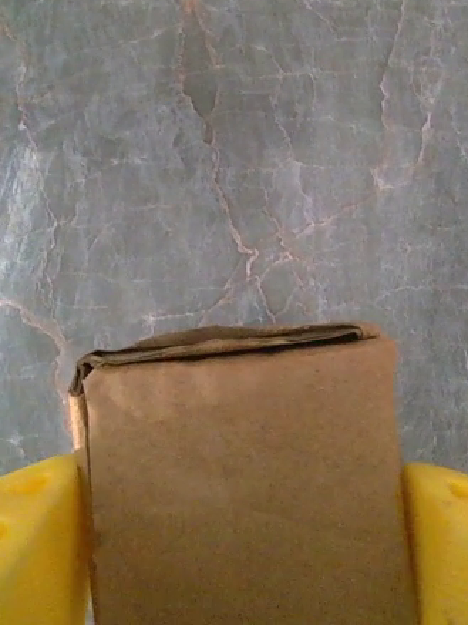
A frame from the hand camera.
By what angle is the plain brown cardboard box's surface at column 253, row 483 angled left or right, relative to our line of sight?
4 degrees right.
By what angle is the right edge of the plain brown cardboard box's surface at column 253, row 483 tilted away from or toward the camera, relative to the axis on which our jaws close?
4 degrees away from the camera.
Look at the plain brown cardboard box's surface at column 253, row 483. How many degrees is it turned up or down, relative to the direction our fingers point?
28 degrees up.
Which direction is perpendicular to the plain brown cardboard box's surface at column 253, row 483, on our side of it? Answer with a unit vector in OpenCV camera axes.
x=0.03, y=0.02, z=-1.00
